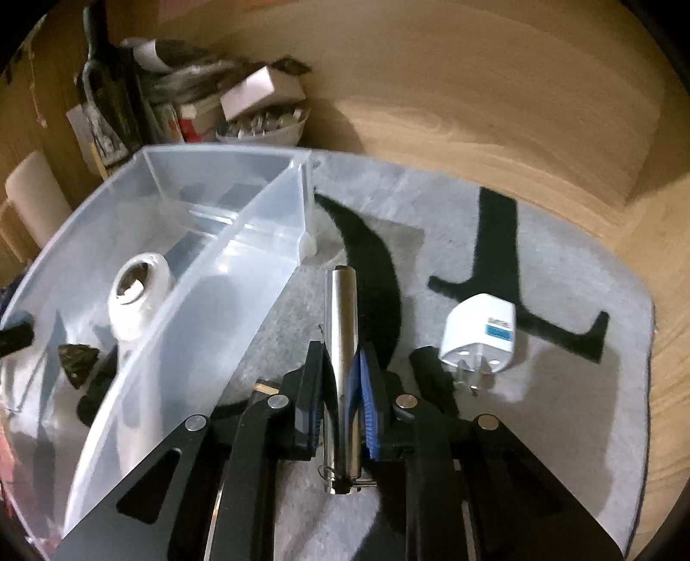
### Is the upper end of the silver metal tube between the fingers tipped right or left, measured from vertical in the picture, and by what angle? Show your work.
Ends: upper (341,266); lower (341,493)
Result: 0 deg

